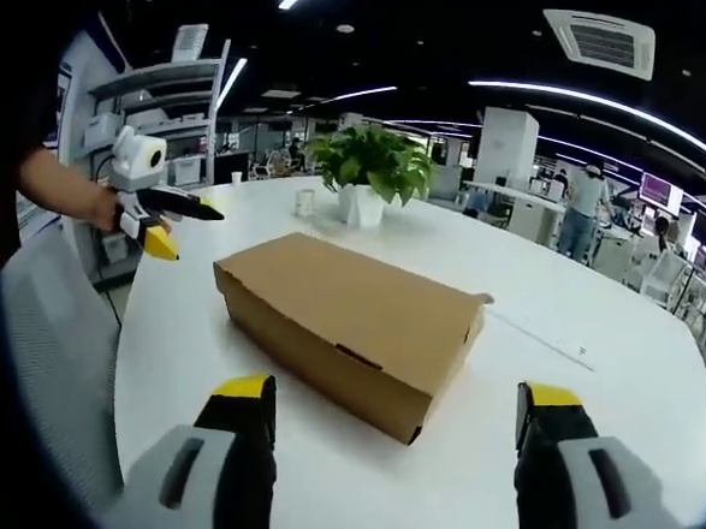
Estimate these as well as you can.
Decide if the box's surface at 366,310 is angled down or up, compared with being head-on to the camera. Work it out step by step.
Normal (right, down, forward): [0.05, -0.90, -0.44]
Result: Up.
